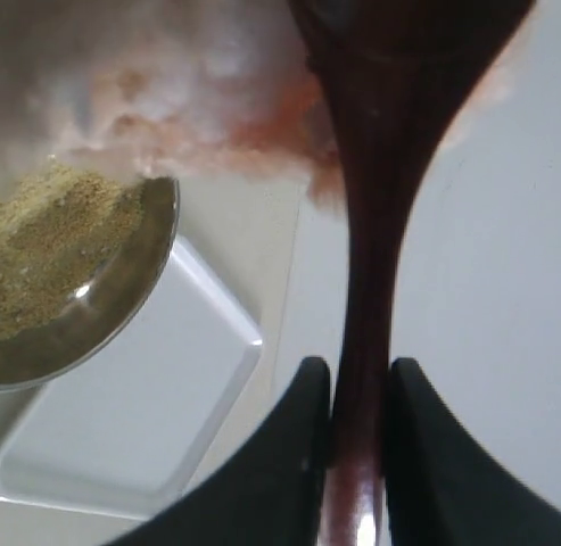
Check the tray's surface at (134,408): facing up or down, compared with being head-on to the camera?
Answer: Down
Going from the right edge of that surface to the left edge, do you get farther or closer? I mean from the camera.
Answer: Closer
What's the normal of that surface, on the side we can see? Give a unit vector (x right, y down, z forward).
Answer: (0.84, 0.34, -0.43)
